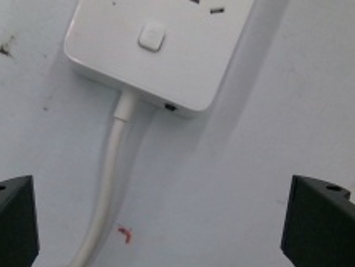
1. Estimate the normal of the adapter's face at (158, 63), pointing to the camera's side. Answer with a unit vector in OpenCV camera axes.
(0.15, -0.07, -0.99)
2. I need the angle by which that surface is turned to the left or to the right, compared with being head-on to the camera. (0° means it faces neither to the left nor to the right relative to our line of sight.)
5 deg right
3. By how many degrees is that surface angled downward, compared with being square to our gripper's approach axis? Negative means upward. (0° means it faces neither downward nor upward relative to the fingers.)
-12
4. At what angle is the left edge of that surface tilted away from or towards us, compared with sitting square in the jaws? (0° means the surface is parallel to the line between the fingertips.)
1 deg towards
